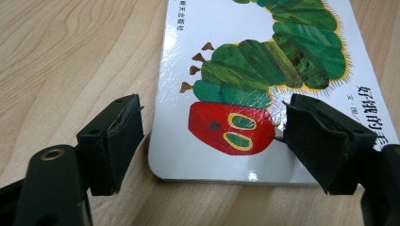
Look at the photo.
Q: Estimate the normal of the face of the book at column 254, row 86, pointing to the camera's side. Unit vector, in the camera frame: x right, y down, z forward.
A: (0.04, -0.36, -0.93)
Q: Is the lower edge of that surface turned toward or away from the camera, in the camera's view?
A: Toward.
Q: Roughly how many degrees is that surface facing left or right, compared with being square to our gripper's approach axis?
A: Right by 3°.
